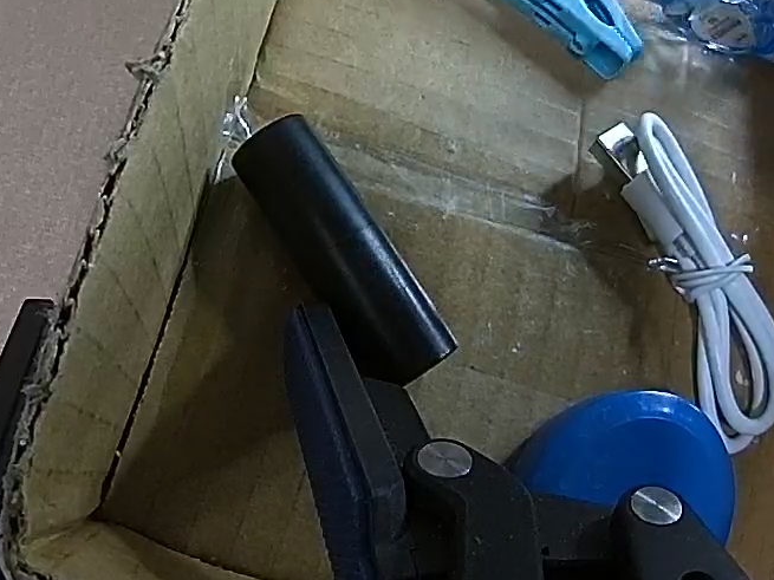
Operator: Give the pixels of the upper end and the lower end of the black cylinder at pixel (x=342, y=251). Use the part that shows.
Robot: (x=262, y=126) and (x=420, y=377)
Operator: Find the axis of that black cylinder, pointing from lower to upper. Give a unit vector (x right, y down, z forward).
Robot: x=-0.54, y=-0.84, z=0.01
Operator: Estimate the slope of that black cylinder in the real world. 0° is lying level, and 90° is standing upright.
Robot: 2°
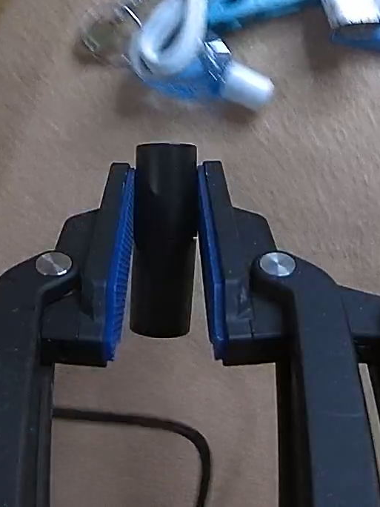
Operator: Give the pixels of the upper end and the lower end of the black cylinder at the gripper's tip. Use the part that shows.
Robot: (x=168, y=143) and (x=160, y=338)
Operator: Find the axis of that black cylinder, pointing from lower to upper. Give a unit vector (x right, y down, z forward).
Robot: x=0.03, y=-0.99, z=-0.17
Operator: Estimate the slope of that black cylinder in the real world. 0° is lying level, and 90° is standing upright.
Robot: 9°
